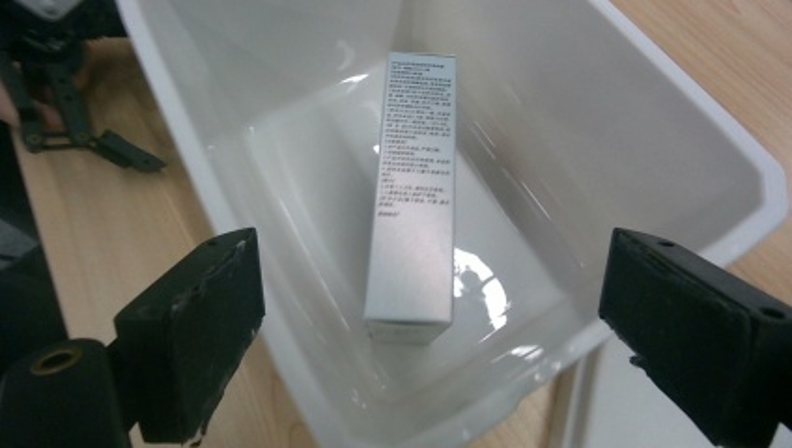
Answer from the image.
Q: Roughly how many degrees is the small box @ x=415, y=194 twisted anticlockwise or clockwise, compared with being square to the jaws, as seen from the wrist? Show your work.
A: Ends: upper x=422, y=53; lower x=408, y=329
Axis, lower to upper (right, down, forward): [0.06, -0.94, 0.33]
Fingers: [-0.01, -0.31, 0.95]
Result: clockwise by 4 degrees
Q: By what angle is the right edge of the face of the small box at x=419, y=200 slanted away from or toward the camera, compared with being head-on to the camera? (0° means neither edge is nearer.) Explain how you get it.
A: Normal (right, down, forward): [0.00, -0.33, -0.95]
Result: away by 3 degrees
